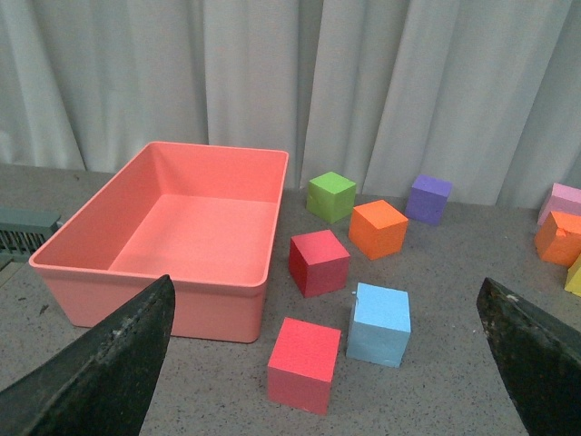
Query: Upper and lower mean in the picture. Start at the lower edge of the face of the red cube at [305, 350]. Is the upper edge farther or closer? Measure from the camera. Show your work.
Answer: Normal (right, down, forward): x=0.04, y=-0.80, z=-0.60
Result: farther
